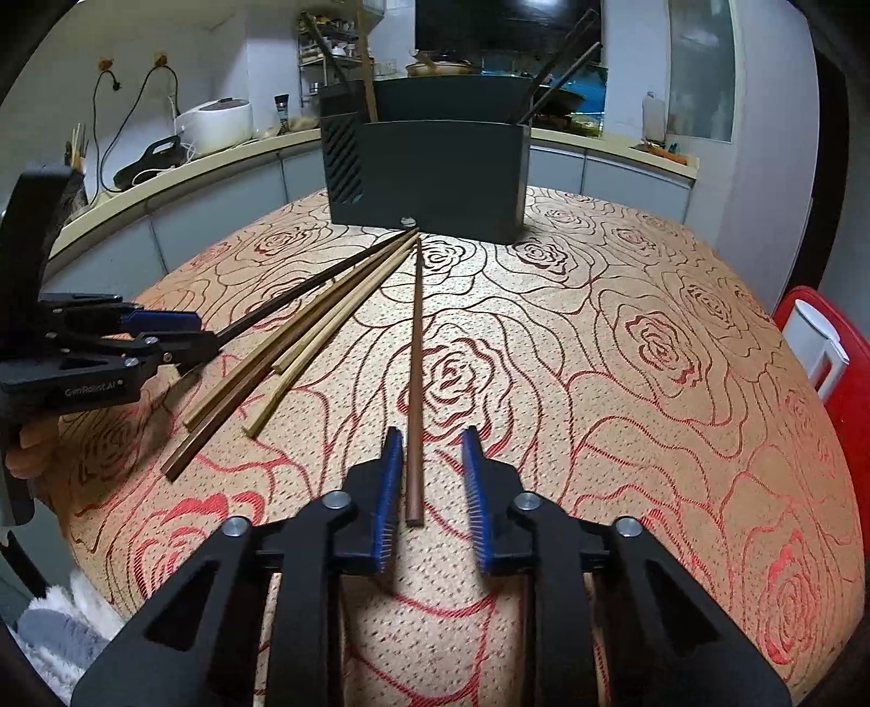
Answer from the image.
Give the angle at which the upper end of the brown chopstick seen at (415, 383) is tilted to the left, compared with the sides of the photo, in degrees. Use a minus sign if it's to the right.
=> -1
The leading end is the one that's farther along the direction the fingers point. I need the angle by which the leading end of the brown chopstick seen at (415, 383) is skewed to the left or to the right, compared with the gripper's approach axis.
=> to the left by 1°
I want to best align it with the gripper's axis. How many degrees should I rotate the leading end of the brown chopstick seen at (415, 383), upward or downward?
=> turn it downward by 25°
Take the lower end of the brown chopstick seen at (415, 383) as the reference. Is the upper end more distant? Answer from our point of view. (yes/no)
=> yes
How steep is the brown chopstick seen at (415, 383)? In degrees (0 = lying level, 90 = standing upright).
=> 1°
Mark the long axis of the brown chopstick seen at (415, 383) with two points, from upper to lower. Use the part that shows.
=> (419, 240) and (414, 526)
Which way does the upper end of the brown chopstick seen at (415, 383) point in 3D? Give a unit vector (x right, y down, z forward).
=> [-0.03, -0.64, 0.77]
